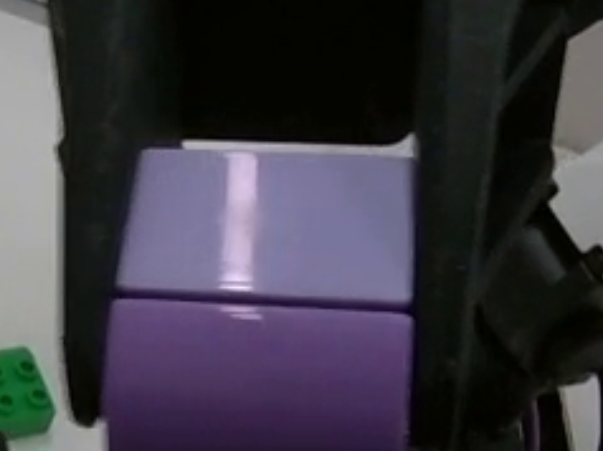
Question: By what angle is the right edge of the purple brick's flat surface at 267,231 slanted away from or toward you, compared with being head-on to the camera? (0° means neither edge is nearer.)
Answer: 4 degrees toward me

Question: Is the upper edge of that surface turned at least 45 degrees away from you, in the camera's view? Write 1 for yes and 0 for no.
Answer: 0

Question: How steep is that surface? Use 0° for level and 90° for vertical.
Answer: 29 degrees

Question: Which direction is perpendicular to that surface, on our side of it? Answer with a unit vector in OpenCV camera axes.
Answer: (-0.03, -0.55, -0.83)

